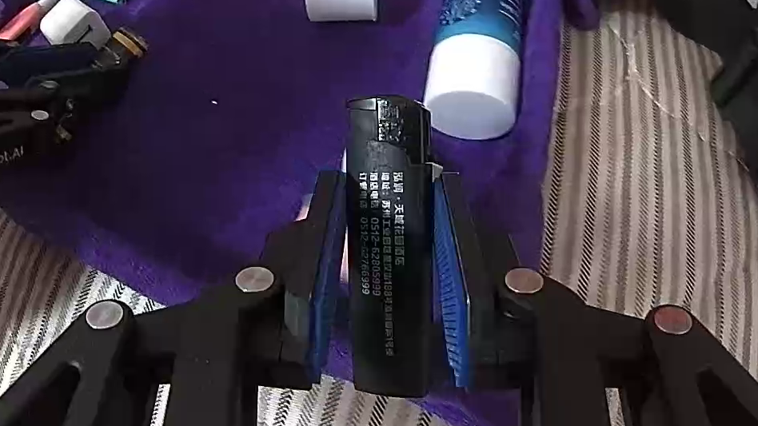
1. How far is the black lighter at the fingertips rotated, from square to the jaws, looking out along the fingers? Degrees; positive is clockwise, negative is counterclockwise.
-5
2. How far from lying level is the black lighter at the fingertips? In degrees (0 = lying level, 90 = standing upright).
14 degrees
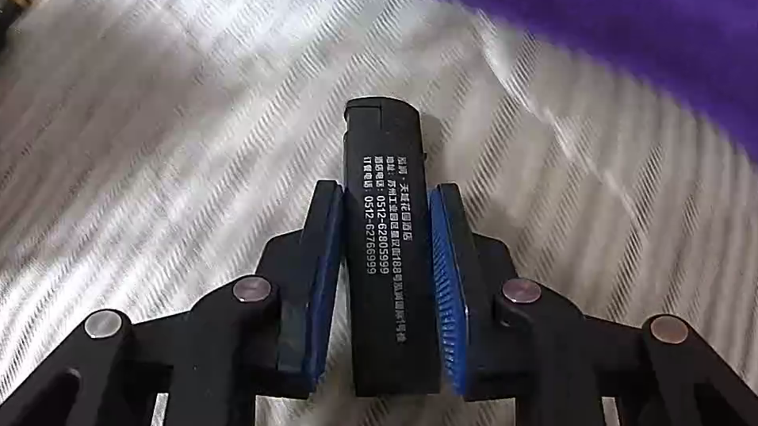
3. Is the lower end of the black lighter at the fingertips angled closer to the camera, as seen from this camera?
yep
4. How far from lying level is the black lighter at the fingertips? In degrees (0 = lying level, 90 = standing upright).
4 degrees
